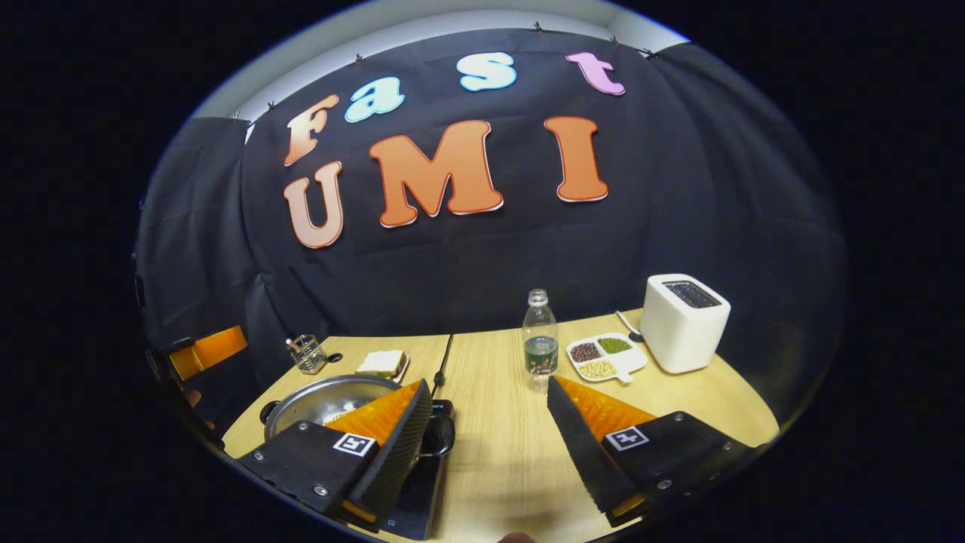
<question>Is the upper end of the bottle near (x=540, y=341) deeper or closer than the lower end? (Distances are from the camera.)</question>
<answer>closer</answer>
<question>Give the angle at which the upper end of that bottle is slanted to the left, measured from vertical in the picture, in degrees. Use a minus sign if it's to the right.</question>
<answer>2</answer>
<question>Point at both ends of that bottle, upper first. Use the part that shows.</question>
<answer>(x=537, y=289) and (x=540, y=393)</answer>
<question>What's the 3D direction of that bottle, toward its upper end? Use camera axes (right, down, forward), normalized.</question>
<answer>[-0.11, -0.99, -0.13]</answer>
